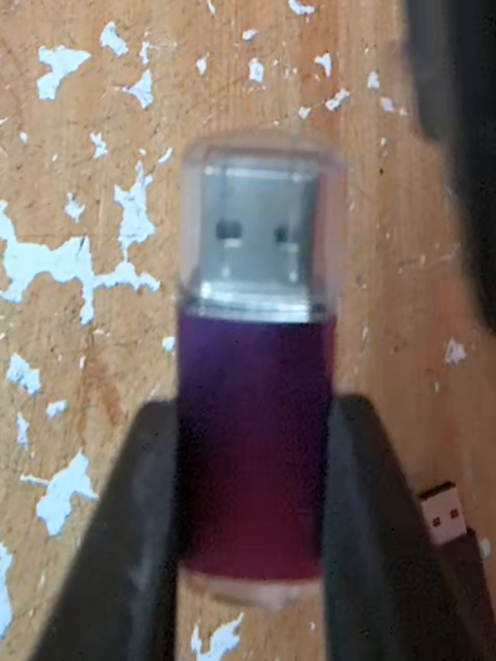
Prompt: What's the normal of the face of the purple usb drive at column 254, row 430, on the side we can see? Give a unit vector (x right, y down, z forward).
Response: x=0.03, y=0.30, z=-0.95

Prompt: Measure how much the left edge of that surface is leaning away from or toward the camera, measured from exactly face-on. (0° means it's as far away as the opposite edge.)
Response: 2° toward.

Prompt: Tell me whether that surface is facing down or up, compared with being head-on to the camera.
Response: Down.

